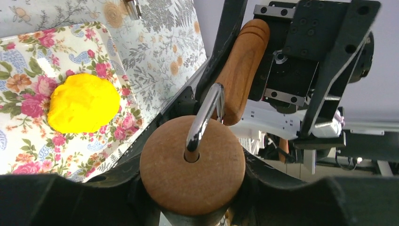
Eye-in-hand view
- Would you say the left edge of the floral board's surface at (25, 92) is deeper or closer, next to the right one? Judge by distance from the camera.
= Closer.
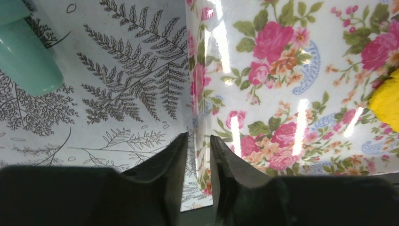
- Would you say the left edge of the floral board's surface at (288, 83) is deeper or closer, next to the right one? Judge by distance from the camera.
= Closer.
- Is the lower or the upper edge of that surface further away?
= The lower edge.
